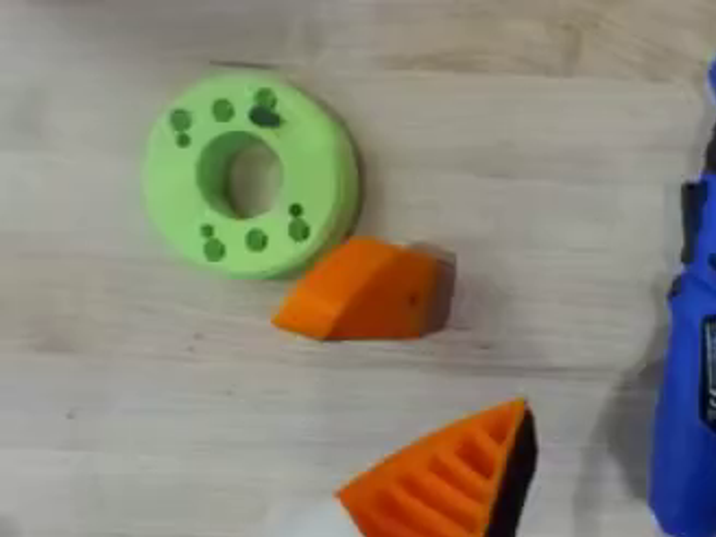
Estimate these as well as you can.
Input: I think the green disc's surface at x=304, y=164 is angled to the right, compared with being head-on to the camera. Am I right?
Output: no
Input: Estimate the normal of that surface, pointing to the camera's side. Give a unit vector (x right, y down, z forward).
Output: [-0.42, -0.06, -0.91]
